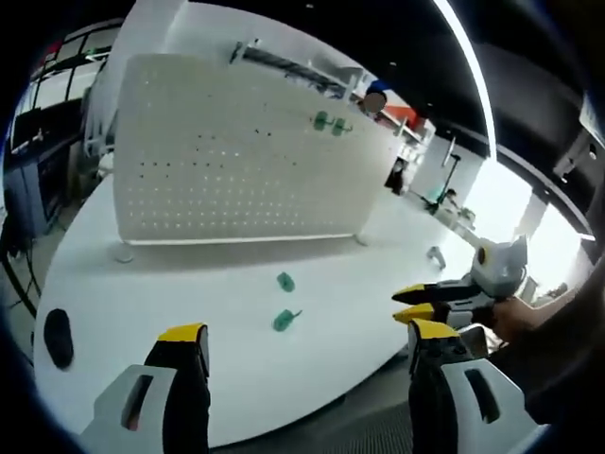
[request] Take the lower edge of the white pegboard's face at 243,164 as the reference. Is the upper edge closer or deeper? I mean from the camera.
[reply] closer
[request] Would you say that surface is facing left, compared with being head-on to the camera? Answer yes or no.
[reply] no
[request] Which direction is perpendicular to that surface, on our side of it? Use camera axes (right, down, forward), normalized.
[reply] (0.48, 0.56, -0.68)
